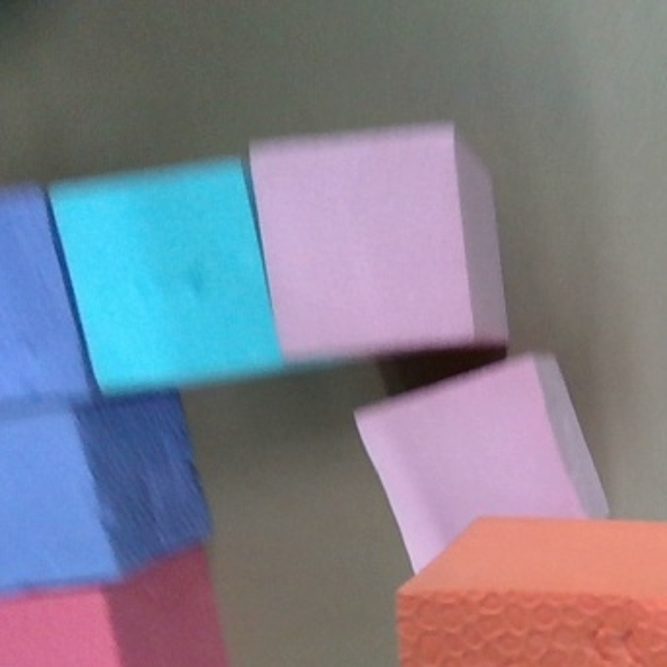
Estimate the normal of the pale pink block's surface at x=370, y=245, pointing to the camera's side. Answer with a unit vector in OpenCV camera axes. [-0.36, -0.01, -0.93]
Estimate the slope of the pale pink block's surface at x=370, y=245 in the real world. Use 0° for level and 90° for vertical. 1°
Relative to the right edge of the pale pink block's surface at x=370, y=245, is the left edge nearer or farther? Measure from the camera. farther
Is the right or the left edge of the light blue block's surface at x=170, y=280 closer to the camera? right
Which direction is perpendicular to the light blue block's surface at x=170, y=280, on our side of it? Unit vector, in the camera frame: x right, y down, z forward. [-0.38, 0.00, -0.92]
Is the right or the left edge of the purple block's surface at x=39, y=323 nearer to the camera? right
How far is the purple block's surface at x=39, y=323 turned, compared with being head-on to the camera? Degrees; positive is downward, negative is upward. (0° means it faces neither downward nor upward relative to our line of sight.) 1
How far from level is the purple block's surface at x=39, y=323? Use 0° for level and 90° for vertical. 1°
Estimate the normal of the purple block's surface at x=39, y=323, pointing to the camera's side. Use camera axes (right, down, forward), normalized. [-0.36, 0.00, -0.93]
